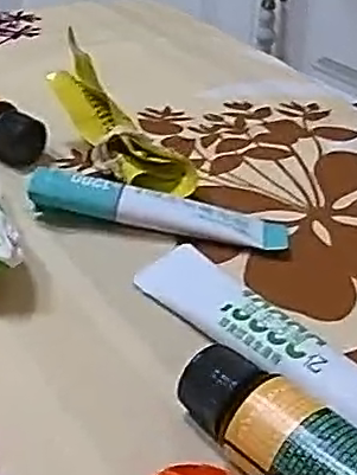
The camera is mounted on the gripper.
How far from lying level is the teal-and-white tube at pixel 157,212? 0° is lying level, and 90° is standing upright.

7 degrees

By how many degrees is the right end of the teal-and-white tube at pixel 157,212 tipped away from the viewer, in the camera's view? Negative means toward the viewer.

-2

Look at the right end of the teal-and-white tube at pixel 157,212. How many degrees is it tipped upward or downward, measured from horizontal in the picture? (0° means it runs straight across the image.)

down by 13 degrees

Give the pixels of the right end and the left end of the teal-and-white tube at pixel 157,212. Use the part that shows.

289,244 and 25,184

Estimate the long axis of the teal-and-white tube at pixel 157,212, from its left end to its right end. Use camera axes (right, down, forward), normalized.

x=0.98, y=0.22, z=0.00

